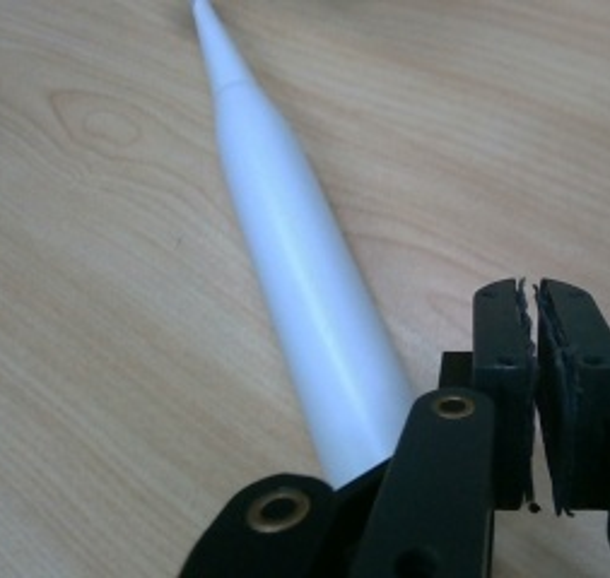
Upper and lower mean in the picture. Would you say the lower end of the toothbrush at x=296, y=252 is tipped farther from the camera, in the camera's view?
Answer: no
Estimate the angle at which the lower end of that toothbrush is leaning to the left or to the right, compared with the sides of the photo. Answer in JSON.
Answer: {"direction": "right", "degrees": 21}
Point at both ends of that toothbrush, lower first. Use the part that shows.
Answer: x=379, y=467 and x=200, y=0
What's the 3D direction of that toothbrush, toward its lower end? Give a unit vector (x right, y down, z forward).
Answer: [0.29, 0.81, -0.51]
